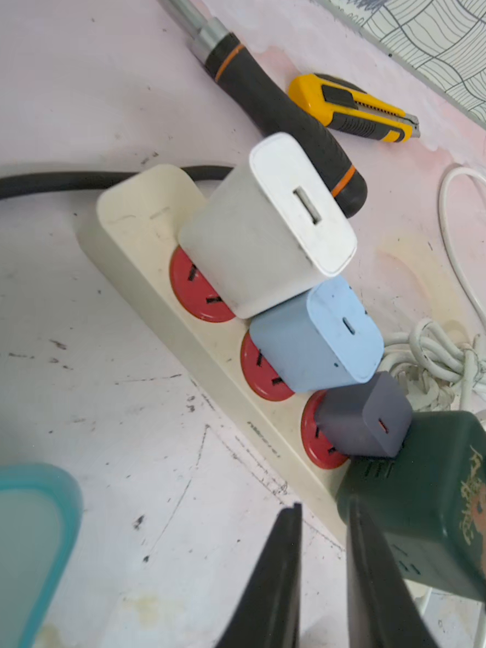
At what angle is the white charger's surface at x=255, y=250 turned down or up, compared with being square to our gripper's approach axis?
down by 16°
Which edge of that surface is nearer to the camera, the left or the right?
right
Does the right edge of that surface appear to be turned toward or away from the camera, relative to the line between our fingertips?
toward
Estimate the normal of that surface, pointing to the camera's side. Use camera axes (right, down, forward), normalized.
[-0.61, 0.60, -0.51]
